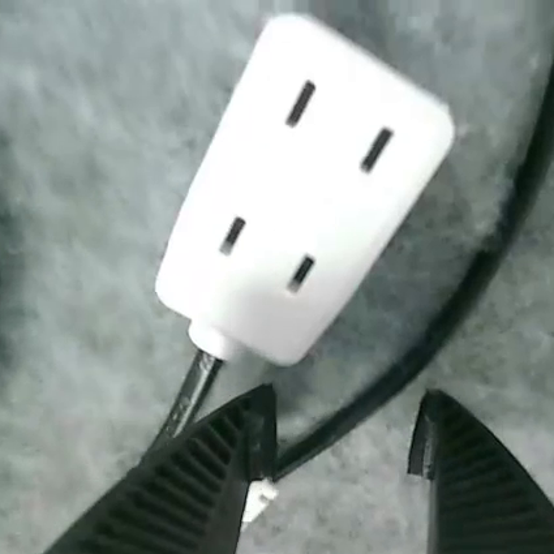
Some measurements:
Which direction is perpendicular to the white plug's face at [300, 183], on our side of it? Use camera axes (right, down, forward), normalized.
[-0.17, 0.36, -0.92]
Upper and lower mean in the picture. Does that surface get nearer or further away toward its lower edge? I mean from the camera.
further away
